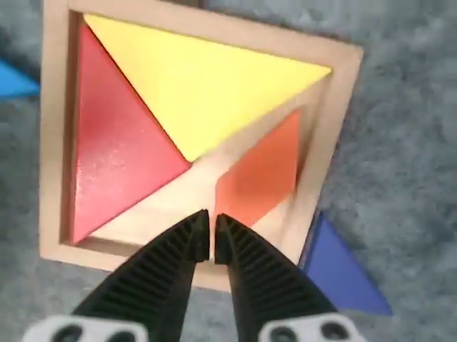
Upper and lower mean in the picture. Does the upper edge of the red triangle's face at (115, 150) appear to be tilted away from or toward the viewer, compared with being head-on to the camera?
toward
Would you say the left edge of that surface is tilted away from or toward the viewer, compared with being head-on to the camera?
away
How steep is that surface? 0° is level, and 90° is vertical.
3°
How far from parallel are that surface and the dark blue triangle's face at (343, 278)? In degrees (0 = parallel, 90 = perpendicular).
2°
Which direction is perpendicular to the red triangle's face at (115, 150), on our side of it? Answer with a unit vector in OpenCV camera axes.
x=-0.09, y=0.30, z=-0.95
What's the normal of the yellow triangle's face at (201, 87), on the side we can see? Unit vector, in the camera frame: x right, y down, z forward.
x=-0.03, y=0.31, z=-0.95
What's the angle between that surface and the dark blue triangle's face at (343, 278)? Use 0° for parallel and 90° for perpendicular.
2°
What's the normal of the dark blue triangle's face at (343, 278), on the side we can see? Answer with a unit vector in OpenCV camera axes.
x=-0.06, y=0.34, z=-0.94
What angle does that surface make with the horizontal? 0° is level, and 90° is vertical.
2°
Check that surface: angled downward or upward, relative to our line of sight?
down
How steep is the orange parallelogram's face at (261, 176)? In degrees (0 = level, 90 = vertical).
4°
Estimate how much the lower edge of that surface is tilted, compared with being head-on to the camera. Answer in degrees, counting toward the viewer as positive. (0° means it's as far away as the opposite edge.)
-18
